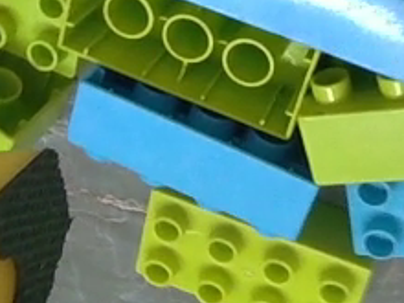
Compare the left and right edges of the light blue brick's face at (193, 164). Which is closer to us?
the right edge
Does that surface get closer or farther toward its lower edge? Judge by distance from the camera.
farther
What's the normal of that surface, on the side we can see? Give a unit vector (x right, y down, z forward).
[-0.35, 0.55, -0.76]
